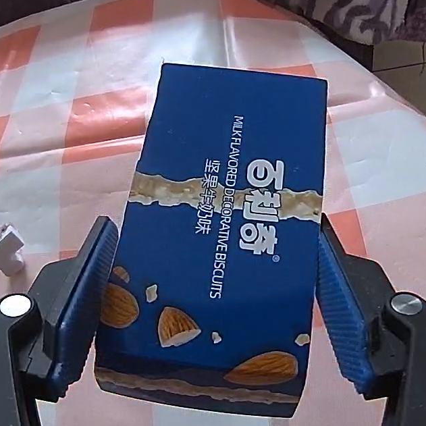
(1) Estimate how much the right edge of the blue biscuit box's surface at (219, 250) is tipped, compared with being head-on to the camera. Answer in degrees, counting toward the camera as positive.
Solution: 3
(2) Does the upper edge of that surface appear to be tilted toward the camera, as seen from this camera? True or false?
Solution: False.
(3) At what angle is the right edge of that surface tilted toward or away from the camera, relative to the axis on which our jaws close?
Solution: 4 degrees toward the camera.
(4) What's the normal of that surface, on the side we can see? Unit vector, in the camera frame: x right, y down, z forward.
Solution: x=-0.06, y=-0.33, z=-0.94
